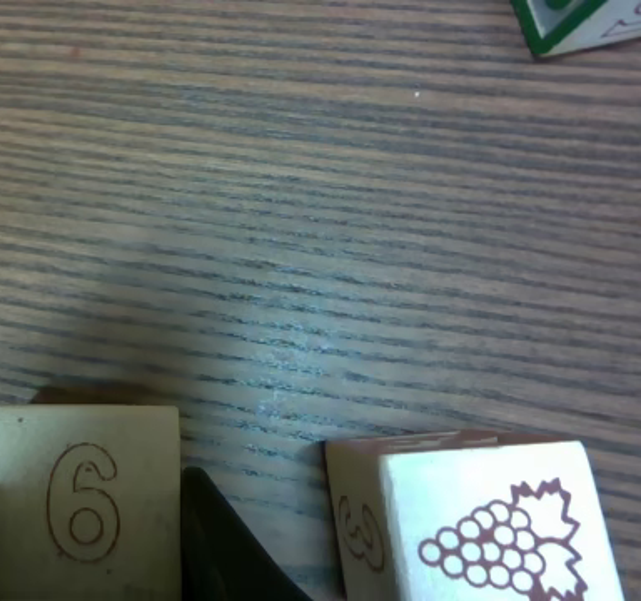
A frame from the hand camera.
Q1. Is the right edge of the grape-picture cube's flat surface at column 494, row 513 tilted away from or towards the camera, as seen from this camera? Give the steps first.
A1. Normal (right, down, forward): [0.25, -0.18, -0.95]
Result: away from the camera

